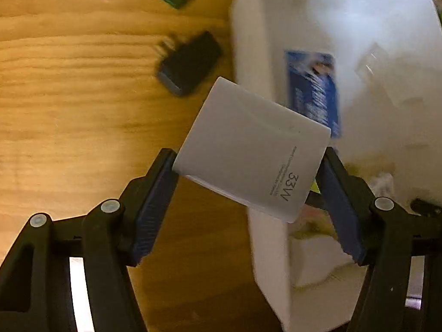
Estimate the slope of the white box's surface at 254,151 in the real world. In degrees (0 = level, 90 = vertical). 11 deg
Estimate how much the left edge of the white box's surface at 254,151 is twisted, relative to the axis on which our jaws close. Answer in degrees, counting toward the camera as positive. 6
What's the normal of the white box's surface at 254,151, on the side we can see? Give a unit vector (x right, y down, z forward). x=0.03, y=0.07, z=-1.00
